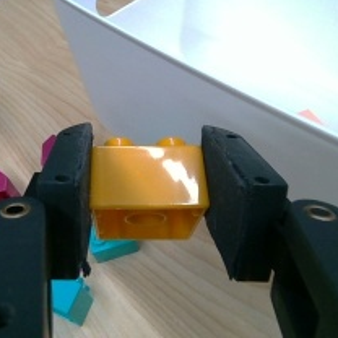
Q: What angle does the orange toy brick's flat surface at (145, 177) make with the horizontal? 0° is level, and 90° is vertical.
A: 16°.
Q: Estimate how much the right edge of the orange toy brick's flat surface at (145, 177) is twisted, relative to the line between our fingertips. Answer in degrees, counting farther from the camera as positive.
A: 0
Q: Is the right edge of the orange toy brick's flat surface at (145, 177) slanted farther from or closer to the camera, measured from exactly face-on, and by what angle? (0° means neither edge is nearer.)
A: Farther by 5°.
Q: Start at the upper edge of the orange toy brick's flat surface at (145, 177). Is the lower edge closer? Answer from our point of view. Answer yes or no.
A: Yes.
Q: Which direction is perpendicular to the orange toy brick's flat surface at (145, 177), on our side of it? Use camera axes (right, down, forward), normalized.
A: x=0.14, y=-0.43, z=-0.89
